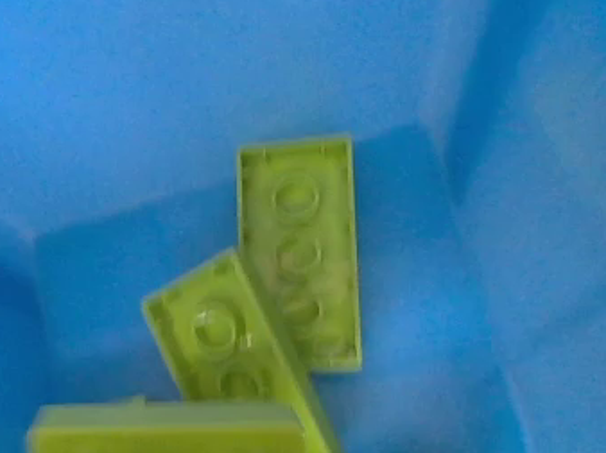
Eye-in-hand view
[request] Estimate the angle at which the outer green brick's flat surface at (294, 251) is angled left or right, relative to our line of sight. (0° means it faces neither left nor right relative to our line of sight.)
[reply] 4 deg left
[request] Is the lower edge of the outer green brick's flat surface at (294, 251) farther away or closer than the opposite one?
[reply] closer
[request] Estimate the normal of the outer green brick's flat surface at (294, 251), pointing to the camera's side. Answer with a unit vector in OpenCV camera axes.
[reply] (-0.06, -0.33, -0.94)
